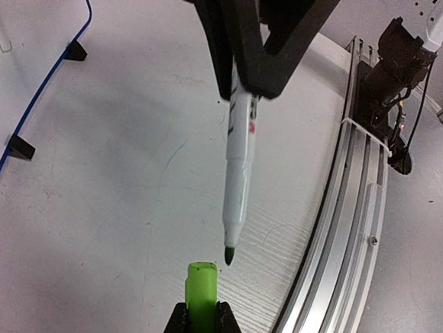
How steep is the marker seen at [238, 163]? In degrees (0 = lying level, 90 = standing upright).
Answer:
23°
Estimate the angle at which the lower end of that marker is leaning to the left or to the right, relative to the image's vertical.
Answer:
5° to the left
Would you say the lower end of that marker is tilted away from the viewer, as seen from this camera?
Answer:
no
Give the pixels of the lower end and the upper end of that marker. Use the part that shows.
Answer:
[228, 264] and [245, 63]
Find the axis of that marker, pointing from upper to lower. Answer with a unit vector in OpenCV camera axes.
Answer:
[-0.09, 0.99, -0.11]
